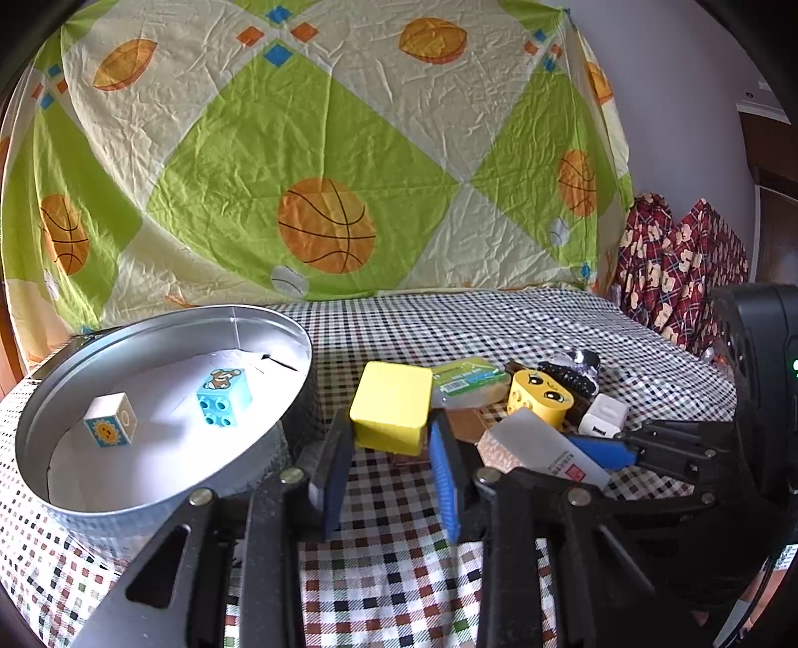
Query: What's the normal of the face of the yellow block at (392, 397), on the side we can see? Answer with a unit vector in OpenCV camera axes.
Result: [0.00, -0.74, -0.67]
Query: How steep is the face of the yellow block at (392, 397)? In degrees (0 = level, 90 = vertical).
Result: 19°
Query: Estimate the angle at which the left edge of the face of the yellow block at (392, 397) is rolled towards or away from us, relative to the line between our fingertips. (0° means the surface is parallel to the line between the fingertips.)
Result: Away by 2°
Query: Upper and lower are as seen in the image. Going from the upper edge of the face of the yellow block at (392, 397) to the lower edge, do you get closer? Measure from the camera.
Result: Yes
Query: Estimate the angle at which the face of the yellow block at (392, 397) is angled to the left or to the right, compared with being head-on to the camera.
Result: Left by 1°
